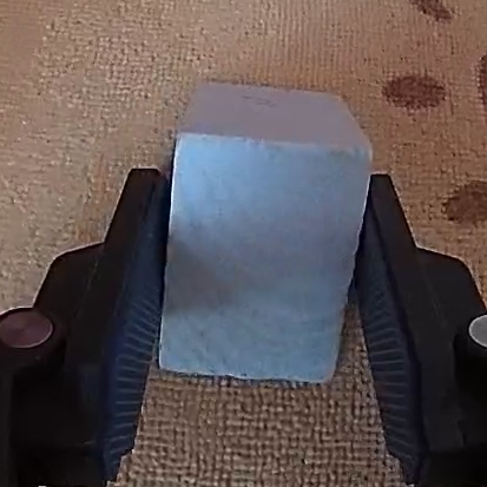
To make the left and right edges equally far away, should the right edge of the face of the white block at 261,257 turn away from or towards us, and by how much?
turn it 1 deg towards us
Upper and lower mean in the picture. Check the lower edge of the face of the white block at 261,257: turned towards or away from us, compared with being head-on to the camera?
away from us
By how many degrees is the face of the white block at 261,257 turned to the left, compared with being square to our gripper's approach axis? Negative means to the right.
0
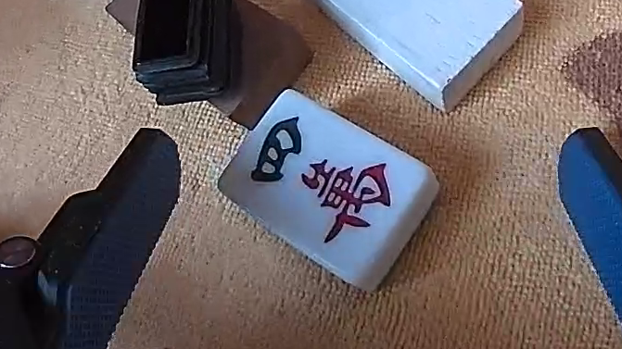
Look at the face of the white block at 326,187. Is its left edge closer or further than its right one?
further
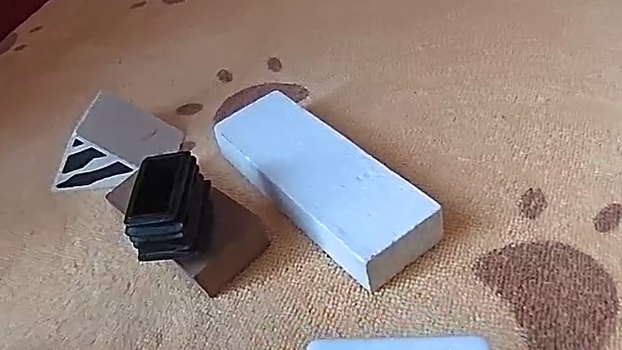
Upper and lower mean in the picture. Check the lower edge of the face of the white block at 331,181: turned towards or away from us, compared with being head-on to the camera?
towards us
